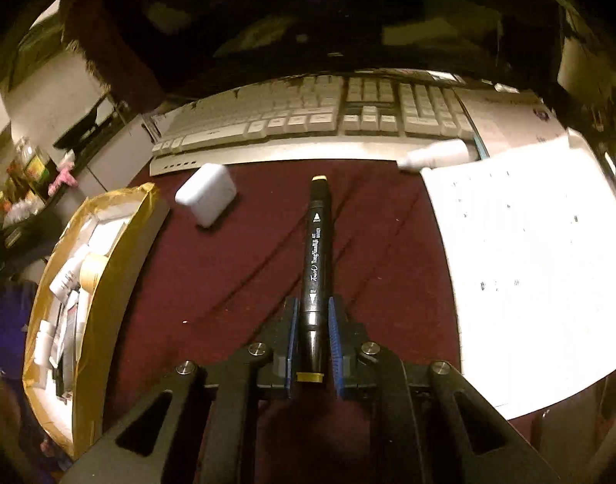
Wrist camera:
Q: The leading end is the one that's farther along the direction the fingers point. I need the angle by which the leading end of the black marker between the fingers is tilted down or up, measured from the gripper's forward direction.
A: Up by 39 deg.
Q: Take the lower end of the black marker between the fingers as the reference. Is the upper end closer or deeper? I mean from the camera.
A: Deeper.
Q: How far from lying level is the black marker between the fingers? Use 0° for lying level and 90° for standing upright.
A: 3 deg.
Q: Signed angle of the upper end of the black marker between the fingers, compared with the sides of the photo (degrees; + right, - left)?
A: 3
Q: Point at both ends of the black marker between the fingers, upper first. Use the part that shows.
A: (x=320, y=175) and (x=311, y=382)
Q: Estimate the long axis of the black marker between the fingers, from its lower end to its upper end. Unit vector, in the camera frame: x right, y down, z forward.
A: (0.06, -0.80, 0.60)
